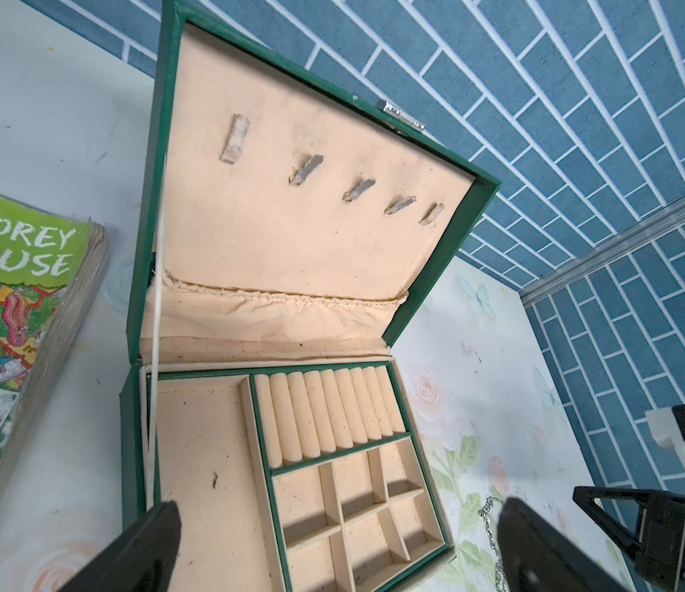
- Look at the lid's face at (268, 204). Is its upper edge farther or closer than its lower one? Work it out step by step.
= Normal (right, down, forward): x=0.44, y=0.64, z=-0.63
Result: Closer
